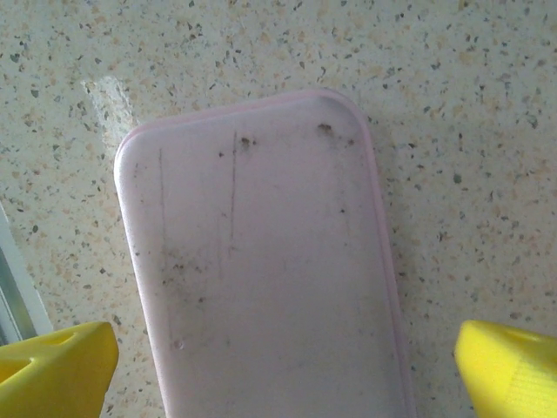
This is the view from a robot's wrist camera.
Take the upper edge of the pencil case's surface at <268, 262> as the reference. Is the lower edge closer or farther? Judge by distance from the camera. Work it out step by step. Normal (right, down, forward): [-0.04, 0.09, -1.00]
Result: Farther.
